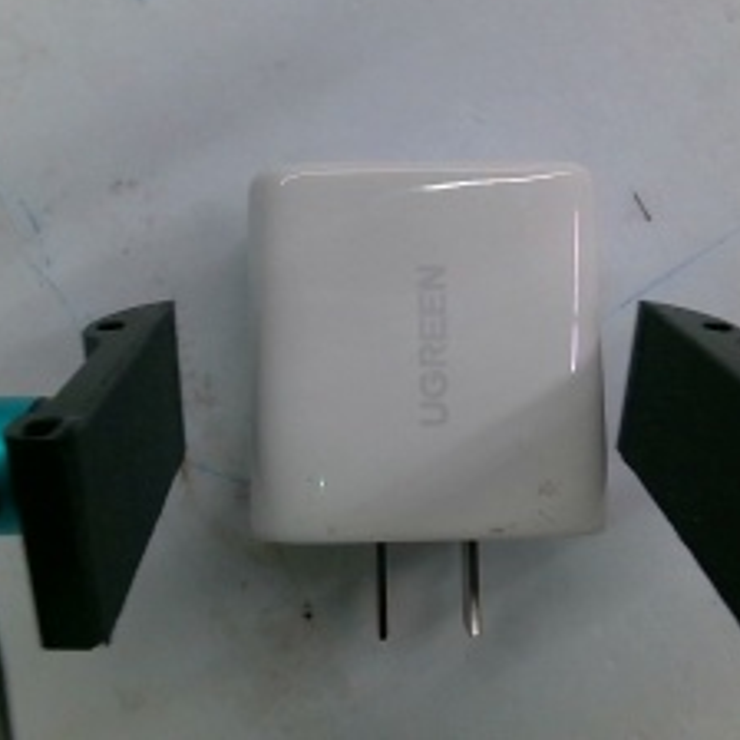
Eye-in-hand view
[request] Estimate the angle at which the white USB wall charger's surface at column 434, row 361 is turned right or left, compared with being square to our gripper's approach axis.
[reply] 0°
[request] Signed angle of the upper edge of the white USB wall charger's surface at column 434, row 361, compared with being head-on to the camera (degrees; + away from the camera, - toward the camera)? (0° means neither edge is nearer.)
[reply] 0
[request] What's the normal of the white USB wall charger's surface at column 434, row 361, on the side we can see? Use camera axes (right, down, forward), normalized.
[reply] x=0.04, y=0.01, z=-1.00
